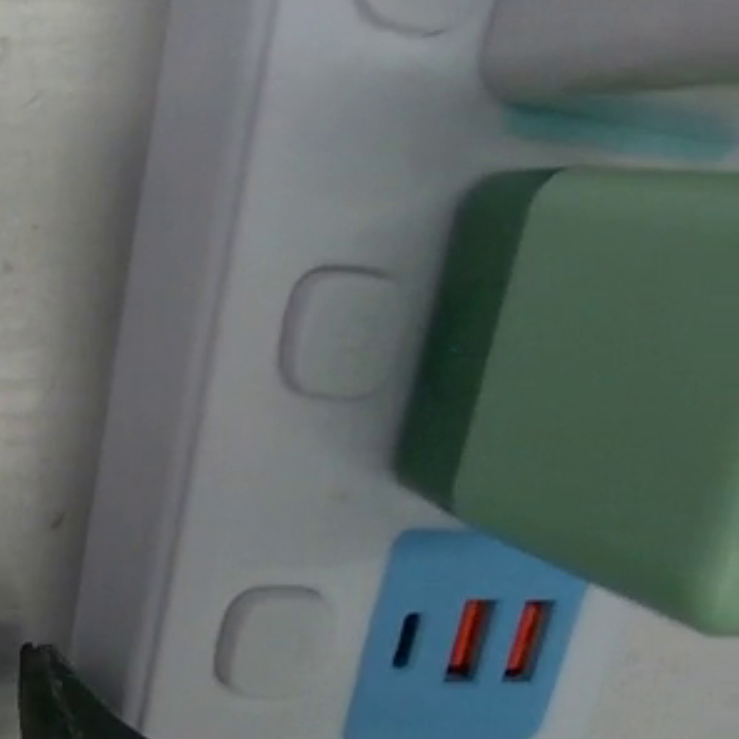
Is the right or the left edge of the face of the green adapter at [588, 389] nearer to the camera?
The right edge.
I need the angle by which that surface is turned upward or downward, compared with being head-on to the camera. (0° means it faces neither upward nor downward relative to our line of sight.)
7 degrees upward.
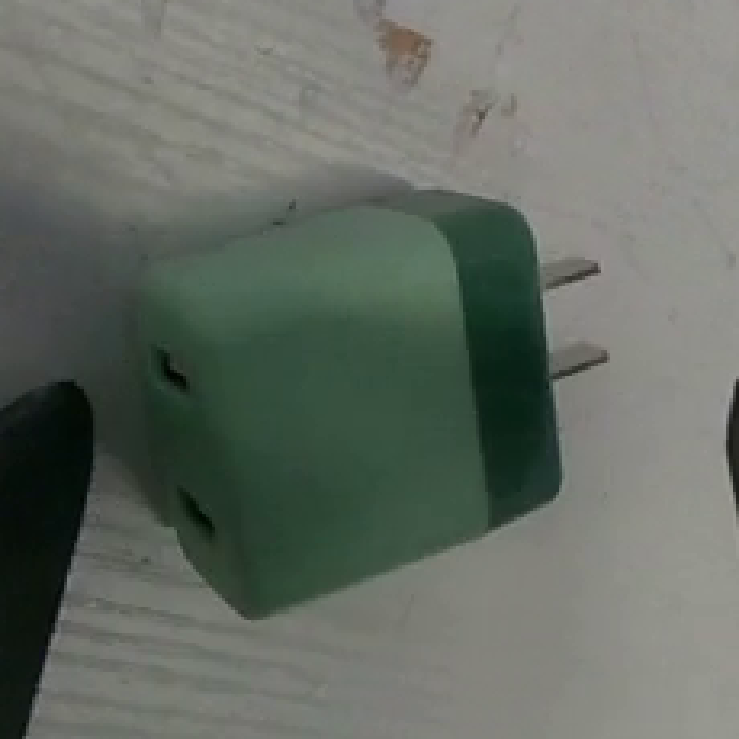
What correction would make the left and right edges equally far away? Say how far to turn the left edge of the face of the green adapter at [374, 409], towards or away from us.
Turn it 26 degrees away from us.
